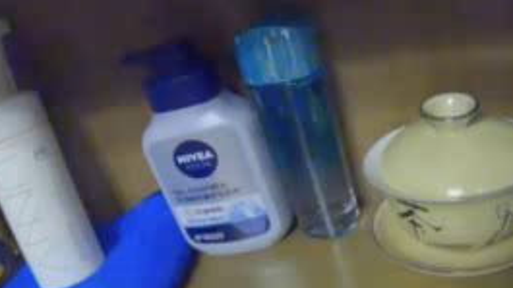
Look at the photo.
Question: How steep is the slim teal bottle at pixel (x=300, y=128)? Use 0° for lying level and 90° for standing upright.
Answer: 87 degrees

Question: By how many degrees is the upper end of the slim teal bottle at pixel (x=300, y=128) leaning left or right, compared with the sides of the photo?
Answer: Left by 18 degrees

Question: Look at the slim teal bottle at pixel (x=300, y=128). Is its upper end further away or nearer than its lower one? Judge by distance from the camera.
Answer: Nearer

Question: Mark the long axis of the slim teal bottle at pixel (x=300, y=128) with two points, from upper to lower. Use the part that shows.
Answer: (x=266, y=20) and (x=335, y=236)

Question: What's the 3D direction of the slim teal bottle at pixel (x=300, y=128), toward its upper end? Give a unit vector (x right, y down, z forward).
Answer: [-0.29, -0.84, -0.46]

